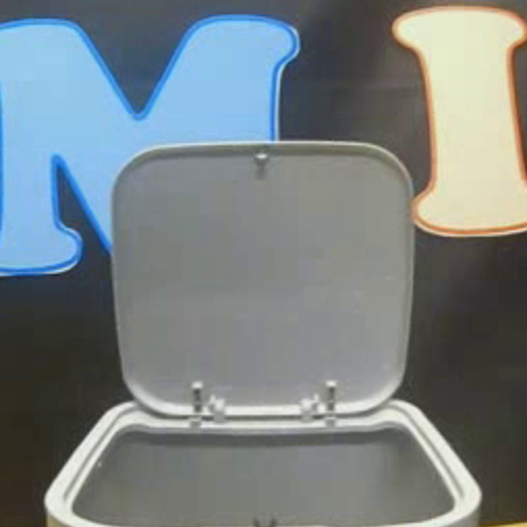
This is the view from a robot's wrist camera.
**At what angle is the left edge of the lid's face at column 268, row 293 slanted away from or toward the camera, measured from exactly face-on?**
Toward by 3°.

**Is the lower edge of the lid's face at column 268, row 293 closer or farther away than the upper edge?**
Farther away.

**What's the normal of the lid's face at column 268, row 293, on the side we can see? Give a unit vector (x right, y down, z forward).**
[0.04, 0.20, -0.98]

